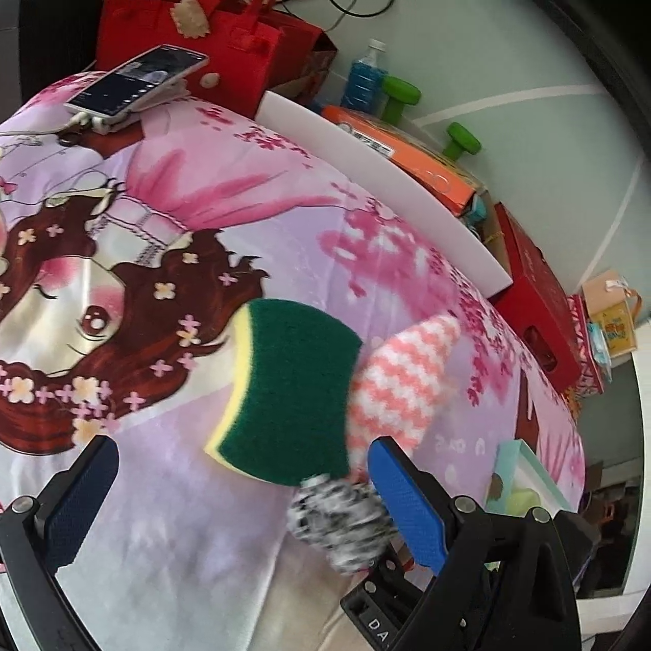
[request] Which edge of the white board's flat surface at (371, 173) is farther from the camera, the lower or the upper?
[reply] Lower
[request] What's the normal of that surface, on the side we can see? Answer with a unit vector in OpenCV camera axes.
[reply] x=-0.21, y=0.62, z=-0.76
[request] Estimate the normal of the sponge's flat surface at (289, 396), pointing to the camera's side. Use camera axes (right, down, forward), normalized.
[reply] x=0.50, y=-0.39, z=-0.77
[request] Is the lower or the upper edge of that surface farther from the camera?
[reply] Upper
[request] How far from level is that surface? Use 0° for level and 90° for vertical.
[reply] 1°
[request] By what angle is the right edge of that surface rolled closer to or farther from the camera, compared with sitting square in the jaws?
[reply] 15° farther
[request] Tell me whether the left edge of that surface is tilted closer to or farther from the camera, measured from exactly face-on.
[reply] Closer
